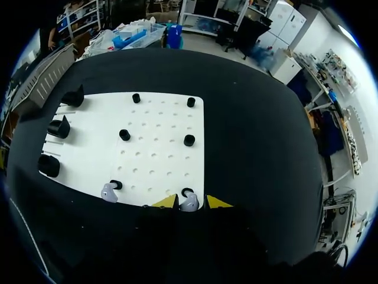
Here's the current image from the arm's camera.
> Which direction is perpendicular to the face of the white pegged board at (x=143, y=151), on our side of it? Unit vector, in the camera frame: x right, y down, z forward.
(0.15, -0.38, -0.91)
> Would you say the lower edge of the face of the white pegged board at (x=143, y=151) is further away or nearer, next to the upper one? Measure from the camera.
Nearer.
